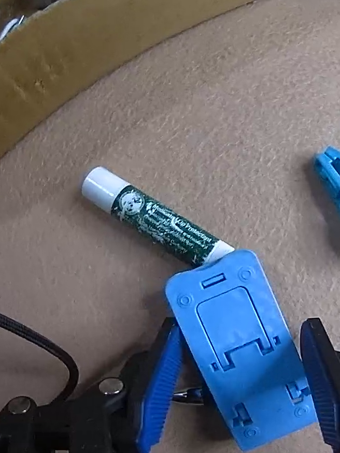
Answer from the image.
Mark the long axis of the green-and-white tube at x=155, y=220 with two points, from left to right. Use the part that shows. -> x=87, y=175 and x=224, y=264
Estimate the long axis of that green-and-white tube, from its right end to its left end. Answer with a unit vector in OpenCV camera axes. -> (-0.81, -0.52, 0.26)
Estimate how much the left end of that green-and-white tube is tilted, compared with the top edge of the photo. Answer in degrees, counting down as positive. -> -33
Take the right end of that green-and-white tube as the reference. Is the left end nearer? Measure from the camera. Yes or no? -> no
